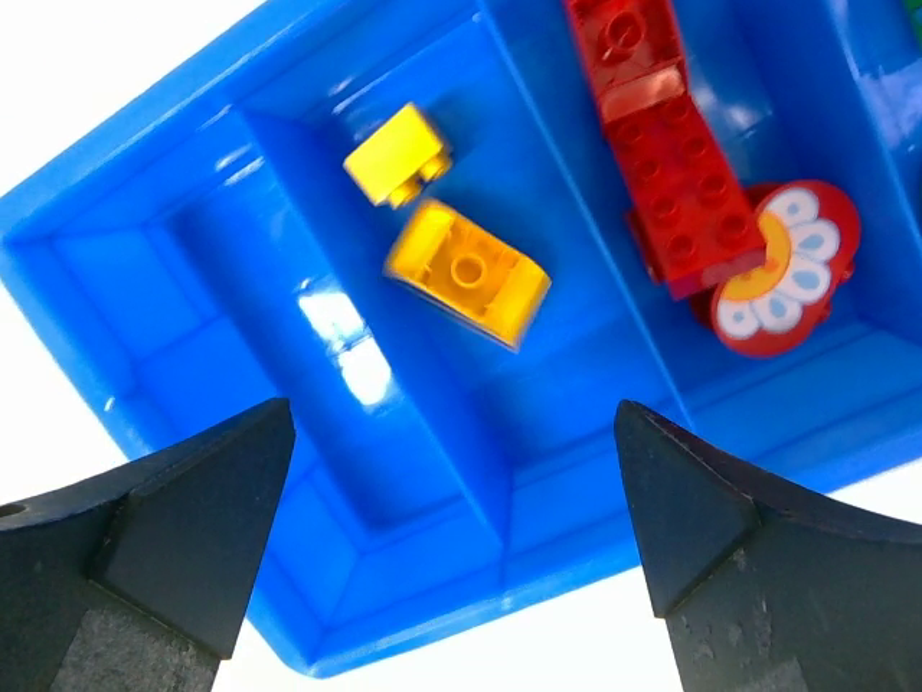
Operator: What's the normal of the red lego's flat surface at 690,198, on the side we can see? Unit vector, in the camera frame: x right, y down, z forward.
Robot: (-0.36, -0.17, -0.92)
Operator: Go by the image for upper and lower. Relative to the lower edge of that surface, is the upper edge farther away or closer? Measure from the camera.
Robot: Farther away
